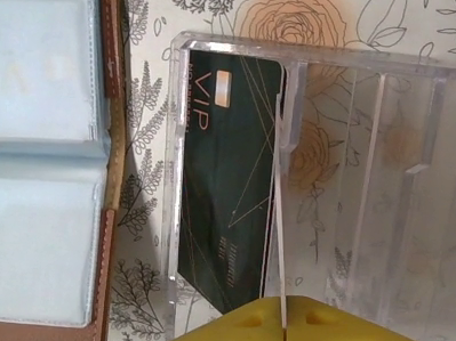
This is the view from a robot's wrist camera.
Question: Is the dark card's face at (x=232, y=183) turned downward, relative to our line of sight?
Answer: yes

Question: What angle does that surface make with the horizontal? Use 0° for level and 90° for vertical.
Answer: 43 degrees

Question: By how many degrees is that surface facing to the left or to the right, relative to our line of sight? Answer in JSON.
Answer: {"direction": "left", "degrees": 55}

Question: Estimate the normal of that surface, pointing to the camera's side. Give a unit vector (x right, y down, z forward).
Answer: [-0.81, 0.12, -0.57]

